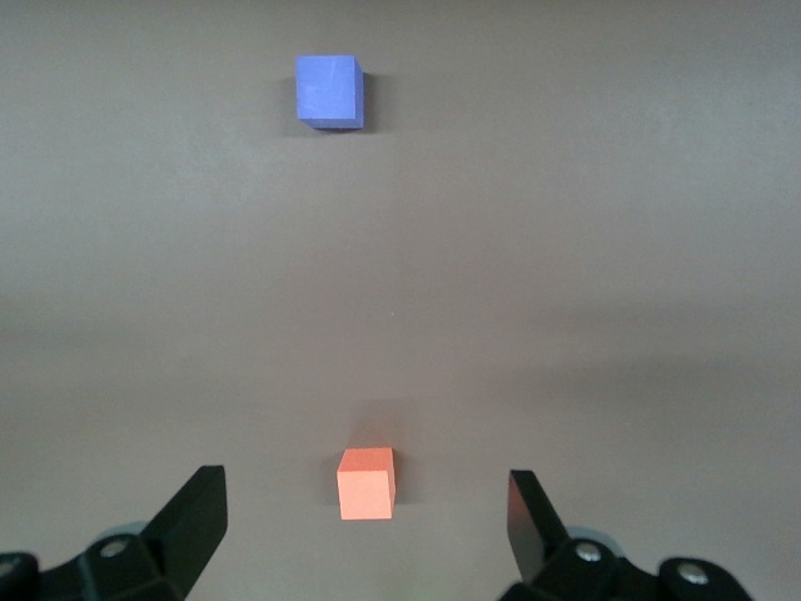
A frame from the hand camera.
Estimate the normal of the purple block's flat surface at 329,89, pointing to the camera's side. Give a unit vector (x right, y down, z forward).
x=-0.04, y=0.22, z=-0.98
